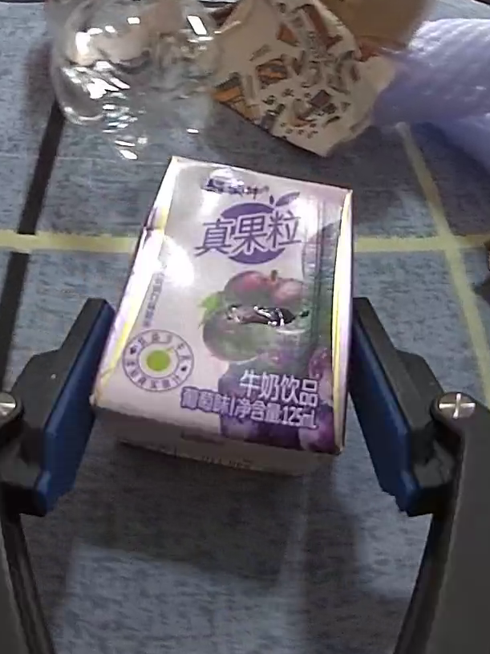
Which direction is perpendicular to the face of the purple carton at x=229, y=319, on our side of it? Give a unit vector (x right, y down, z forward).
[0.12, -0.44, -0.89]
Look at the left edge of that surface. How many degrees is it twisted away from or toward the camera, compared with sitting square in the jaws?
4° toward the camera
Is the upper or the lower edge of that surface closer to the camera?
The lower edge
